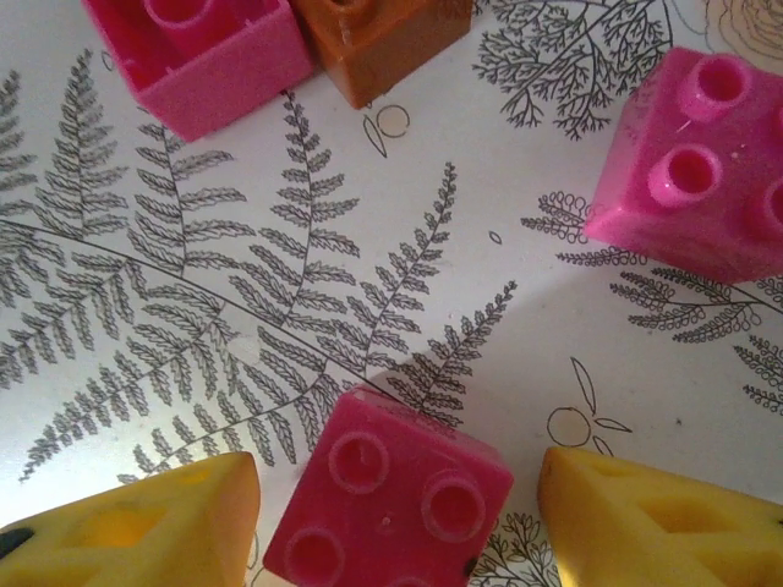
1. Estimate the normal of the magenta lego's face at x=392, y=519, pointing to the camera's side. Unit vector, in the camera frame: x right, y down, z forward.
[-0.02, -0.04, -1.00]
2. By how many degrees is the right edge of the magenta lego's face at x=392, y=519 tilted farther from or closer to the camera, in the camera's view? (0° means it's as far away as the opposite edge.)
Closer to the camera by 1 deg
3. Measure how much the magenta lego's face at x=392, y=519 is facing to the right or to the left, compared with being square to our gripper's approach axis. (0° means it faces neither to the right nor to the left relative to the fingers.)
To the left by 1 deg
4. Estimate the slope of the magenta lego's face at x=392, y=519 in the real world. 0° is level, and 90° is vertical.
5 deg
